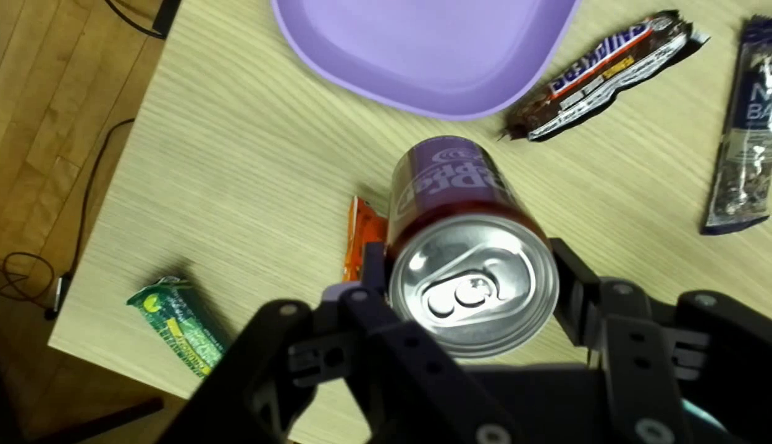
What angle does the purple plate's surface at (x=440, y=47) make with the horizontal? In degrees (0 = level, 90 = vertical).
2 degrees.
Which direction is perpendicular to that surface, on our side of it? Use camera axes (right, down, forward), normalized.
(0.04, 0.35, -0.93)
